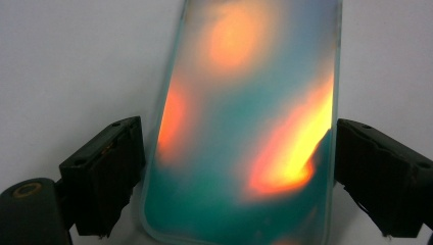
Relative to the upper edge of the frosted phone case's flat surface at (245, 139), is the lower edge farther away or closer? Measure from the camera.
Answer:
Closer
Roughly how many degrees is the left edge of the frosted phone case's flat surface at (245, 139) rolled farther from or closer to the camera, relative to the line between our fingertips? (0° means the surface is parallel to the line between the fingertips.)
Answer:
Farther by 2 degrees
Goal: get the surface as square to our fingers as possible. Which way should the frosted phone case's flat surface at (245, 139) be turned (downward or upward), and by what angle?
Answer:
Turn it down by 30 degrees
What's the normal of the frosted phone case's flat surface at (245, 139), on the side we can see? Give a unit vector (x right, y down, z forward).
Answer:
(-0.03, -0.22, -0.97)
